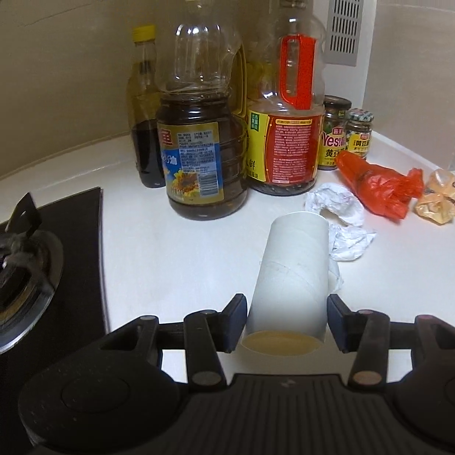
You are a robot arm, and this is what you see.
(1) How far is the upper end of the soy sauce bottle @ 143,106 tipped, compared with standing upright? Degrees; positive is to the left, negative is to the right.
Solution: -4
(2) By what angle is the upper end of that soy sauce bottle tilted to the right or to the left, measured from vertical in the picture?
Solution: left by 2 degrees
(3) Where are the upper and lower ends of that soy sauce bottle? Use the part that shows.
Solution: 145,25 and 151,189
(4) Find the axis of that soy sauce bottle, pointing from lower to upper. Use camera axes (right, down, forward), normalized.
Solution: [-0.03, -0.84, -0.54]
